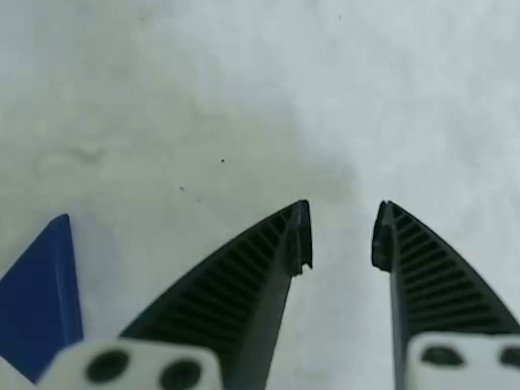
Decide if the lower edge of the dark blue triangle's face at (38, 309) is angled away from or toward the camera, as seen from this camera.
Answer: Away
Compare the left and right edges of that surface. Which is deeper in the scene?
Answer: Left
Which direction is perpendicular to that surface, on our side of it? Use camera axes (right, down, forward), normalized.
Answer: x=-0.17, y=0.20, z=-0.96
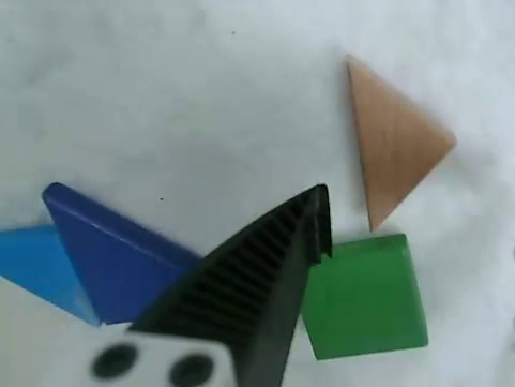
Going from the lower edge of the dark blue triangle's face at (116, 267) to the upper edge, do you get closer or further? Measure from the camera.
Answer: Closer
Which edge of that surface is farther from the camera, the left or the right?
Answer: Left
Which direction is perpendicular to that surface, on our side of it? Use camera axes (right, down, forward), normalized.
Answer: x=-0.23, y=0.48, z=-0.85
